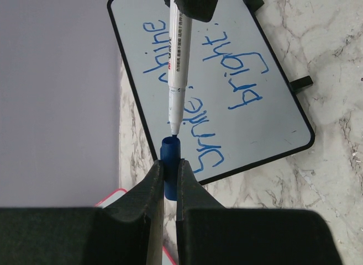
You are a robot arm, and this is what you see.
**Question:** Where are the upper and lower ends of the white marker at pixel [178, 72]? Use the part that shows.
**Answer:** [182, 0] and [174, 135]

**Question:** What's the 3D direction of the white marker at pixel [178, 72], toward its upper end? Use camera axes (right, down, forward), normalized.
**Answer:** (0.07, -0.83, -0.55)

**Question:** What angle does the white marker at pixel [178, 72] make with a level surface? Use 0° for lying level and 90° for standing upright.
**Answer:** 17°.

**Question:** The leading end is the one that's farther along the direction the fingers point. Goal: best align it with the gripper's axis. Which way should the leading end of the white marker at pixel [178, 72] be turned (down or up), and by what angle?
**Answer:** Turn it down by 74°.

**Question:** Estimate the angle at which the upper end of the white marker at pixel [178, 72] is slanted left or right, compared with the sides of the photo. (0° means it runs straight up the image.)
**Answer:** Right by 4°.

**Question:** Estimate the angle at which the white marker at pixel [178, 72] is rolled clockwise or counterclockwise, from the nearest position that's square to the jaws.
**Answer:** Clockwise by 4°.

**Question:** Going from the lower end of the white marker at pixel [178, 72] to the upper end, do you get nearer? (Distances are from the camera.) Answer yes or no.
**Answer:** Yes.

